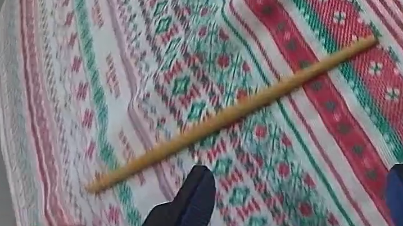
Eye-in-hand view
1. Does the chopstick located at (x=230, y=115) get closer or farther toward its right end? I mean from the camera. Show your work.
Ends: right (x=376, y=38); left (x=87, y=191)
Axis, left to right (right, down, forward): (0.70, -0.40, -0.59)
Result: closer
